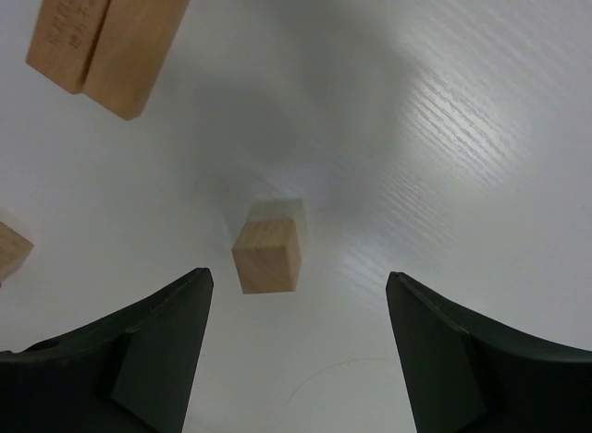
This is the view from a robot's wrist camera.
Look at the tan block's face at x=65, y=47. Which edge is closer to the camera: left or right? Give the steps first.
Normal (right, down, forward): (-0.13, 0.43, -0.89)
Result: right

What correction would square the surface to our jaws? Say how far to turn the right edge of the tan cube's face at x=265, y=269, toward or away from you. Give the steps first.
Normal (right, down, forward): (-0.07, 0.39, -0.92)
Line between the fingertips: (1.00, -0.01, -0.01)
Result: turn it away from me by 3 degrees

